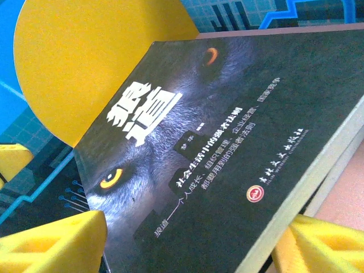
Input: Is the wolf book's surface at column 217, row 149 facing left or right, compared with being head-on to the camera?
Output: left
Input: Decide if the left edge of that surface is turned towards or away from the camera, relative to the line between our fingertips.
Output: away
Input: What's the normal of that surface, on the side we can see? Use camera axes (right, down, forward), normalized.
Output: [-0.63, -0.53, -0.57]
